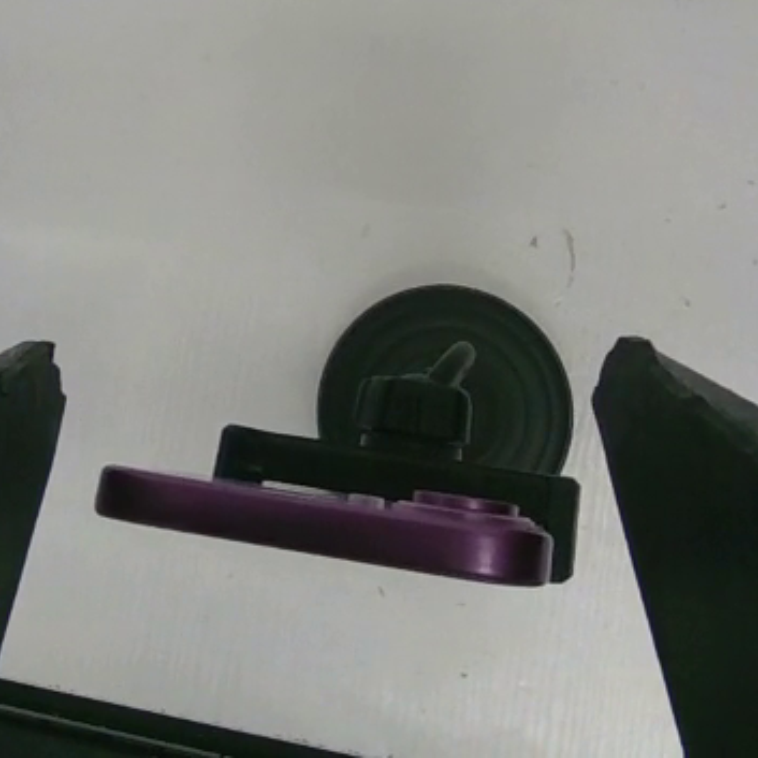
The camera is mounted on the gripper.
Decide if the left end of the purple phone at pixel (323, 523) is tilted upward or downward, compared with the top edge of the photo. Upward
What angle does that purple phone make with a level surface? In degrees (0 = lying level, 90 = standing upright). 9°
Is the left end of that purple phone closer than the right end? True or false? False
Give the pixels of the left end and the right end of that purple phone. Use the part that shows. (98, 486) and (551, 559)
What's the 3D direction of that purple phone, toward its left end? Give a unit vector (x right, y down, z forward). x=-0.96, y=-0.10, z=0.27
